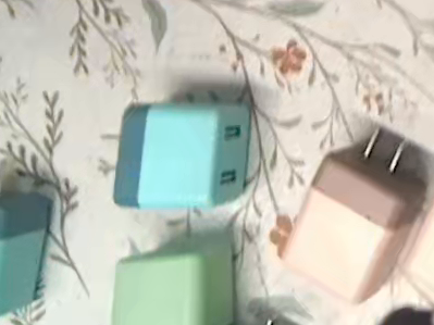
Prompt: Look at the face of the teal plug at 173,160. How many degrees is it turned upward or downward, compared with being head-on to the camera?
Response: downward by 4 deg

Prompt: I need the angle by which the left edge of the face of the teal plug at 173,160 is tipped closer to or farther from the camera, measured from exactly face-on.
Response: farther from the camera by 33 deg

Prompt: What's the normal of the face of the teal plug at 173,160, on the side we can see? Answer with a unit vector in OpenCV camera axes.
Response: (-0.51, 0.07, -0.86)

